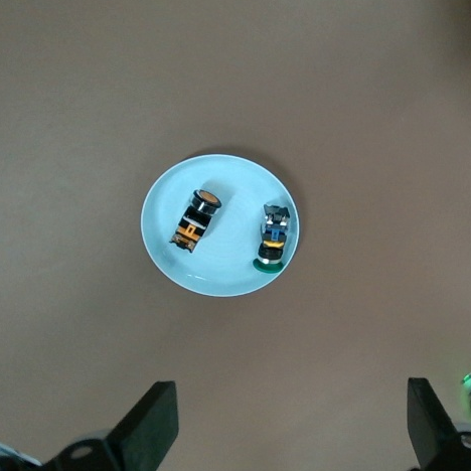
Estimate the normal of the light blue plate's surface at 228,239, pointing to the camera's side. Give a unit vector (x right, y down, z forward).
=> [-0.04, 0.41, -0.91]
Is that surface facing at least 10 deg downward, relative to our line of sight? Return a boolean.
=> True
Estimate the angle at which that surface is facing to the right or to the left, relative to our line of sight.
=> 4 deg left
